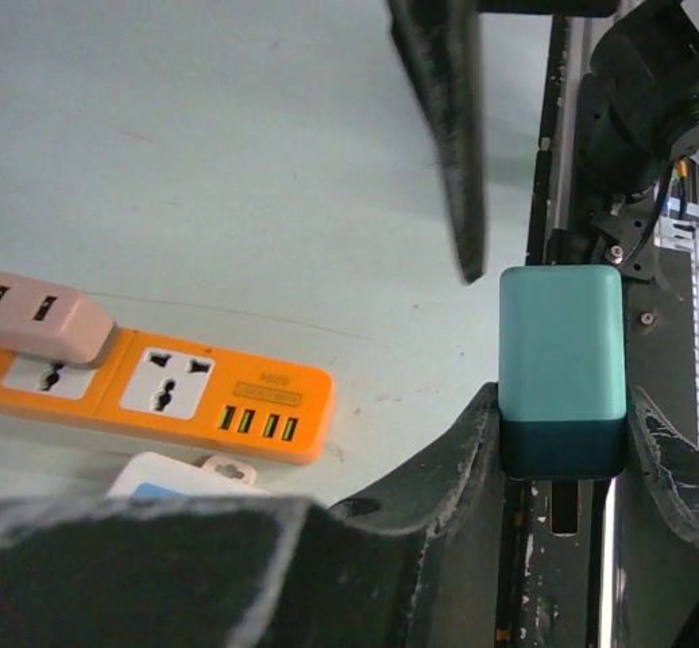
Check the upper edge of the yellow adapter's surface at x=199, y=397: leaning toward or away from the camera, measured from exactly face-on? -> away
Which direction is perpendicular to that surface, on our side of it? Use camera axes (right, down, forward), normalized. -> [-0.01, -0.39, -0.92]
